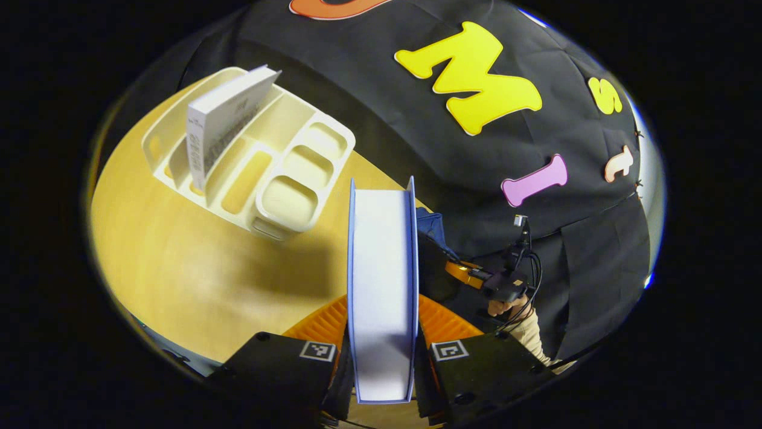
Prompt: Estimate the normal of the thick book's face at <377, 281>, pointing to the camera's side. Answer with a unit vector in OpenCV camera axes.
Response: (0.00, -0.34, -0.94)

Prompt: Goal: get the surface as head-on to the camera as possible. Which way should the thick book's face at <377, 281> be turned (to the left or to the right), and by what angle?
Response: Turn it right by 1°.

